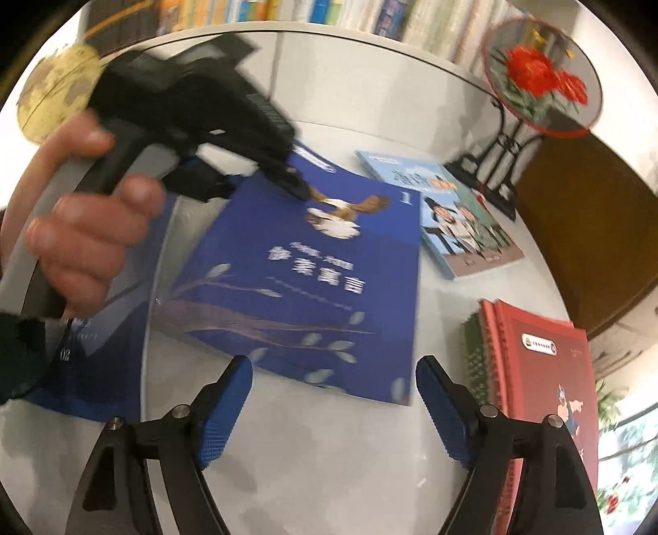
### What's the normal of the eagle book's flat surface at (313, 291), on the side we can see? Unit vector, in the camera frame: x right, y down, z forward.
[0.23, -0.57, -0.79]

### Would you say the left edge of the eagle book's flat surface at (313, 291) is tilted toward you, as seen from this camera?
yes

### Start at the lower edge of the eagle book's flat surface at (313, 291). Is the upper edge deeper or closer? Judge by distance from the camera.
deeper

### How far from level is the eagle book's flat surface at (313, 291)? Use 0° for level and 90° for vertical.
4°

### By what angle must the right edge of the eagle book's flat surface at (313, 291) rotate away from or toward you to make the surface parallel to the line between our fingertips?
turn it toward me by 13°

